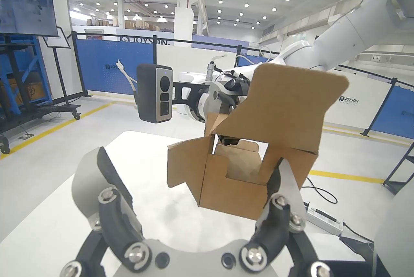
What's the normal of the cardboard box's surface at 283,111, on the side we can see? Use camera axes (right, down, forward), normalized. [-0.26, 0.81, -0.53]
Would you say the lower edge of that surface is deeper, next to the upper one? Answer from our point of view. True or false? True
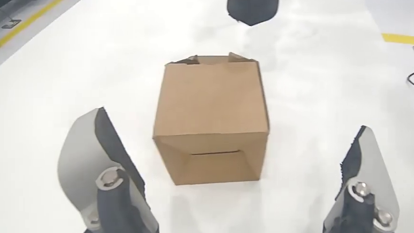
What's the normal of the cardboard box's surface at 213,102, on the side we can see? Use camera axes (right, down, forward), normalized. [-0.09, -0.62, -0.78]
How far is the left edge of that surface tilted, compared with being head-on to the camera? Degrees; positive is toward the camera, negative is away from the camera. -5
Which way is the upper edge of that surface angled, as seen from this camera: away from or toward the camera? Away
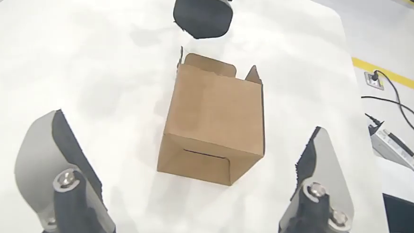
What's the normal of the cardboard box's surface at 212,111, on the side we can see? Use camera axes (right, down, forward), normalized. [0.25, -0.51, -0.82]
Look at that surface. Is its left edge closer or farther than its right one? Closer
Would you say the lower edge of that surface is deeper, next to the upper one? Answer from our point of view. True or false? False
